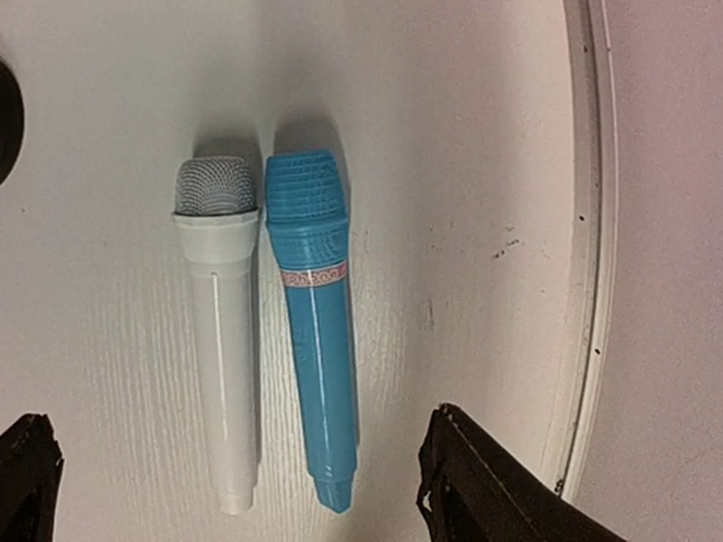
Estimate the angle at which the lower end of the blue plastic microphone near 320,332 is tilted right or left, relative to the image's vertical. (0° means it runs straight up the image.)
right by 6°
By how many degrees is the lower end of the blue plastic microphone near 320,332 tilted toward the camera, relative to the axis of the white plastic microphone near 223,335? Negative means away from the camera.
2
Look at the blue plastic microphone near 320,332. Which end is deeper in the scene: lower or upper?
lower
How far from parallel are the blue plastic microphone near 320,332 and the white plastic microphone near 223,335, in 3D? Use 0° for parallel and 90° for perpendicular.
5°
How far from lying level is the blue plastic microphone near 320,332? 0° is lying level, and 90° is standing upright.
5°
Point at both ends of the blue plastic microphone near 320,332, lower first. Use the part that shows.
338,512 and 297,153
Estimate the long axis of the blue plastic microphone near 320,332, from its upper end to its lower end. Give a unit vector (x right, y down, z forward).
x=0.10, y=0.95, z=0.31
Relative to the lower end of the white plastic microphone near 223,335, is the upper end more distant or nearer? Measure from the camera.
nearer
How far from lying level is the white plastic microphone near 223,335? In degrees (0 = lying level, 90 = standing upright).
7°
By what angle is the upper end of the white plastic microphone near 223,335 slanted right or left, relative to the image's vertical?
left by 5°
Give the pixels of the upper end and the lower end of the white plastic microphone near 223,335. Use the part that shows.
208,157 and 240,513
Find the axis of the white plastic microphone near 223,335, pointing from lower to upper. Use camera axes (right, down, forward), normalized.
x=-0.01, y=-0.94, z=-0.33
